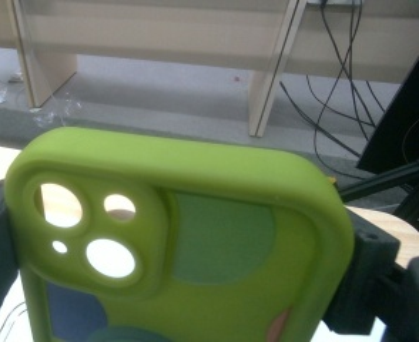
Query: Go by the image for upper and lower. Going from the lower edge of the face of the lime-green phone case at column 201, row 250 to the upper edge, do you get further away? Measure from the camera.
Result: no
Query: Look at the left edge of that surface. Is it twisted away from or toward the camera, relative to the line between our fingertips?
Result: away from the camera
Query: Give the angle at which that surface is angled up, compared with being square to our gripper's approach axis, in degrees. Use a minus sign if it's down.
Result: -8
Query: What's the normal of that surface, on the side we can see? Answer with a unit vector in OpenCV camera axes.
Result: x=0.03, y=0.43, z=-0.90
